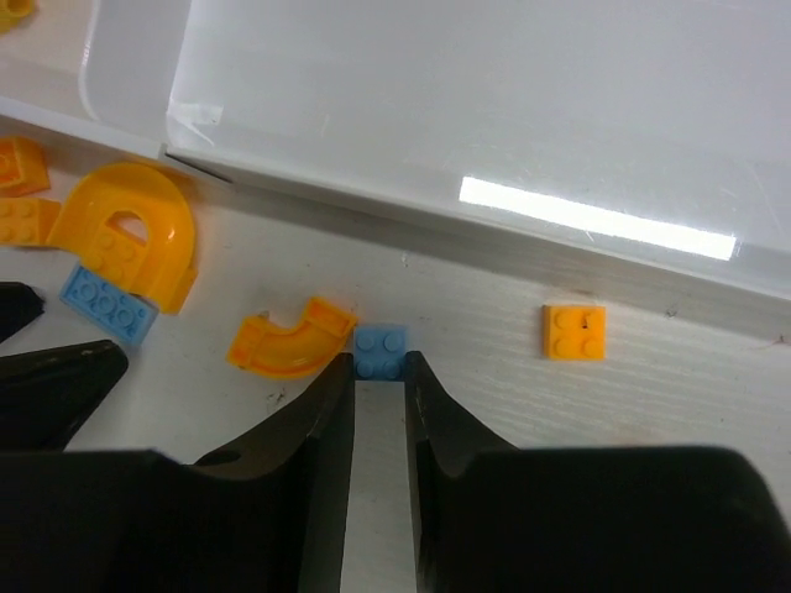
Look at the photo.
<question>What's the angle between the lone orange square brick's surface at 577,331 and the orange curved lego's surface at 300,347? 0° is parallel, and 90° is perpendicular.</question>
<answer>4 degrees</answer>
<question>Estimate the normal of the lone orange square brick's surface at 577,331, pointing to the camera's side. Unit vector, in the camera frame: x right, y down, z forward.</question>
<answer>x=-0.12, y=0.05, z=-0.99</answer>
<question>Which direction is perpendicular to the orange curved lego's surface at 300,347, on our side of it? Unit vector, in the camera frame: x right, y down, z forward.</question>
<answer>x=-0.11, y=0.12, z=-0.99</answer>
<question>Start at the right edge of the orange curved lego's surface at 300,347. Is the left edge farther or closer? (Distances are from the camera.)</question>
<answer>farther</answer>
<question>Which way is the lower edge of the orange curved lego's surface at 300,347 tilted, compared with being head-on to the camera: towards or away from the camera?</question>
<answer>away</answer>
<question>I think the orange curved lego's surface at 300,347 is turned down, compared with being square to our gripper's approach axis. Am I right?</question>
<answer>no</answer>
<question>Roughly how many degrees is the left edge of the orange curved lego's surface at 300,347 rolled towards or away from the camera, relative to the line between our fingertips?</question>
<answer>6 degrees away</answer>
